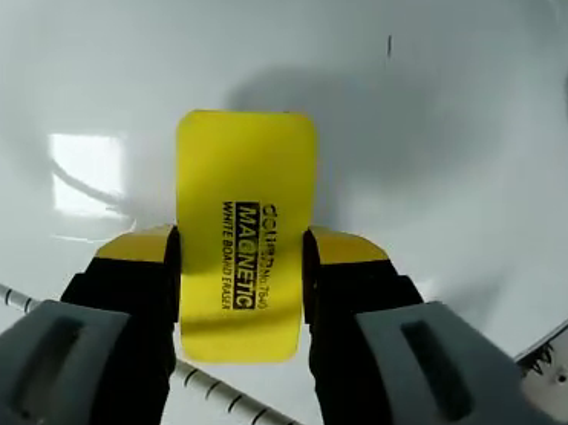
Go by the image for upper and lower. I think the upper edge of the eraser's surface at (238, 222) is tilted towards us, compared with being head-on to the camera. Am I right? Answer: yep
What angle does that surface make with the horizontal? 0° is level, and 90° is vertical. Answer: 9°
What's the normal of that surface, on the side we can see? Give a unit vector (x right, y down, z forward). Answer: [0.15, 0.19, -0.97]
